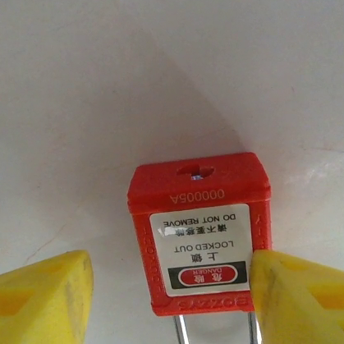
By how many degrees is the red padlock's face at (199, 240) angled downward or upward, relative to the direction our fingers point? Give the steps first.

Normal (right, down, forward): (-0.04, 0.45, -0.89)
Fingers: (-0.01, -0.50, 0.86)
Result: 4° up.

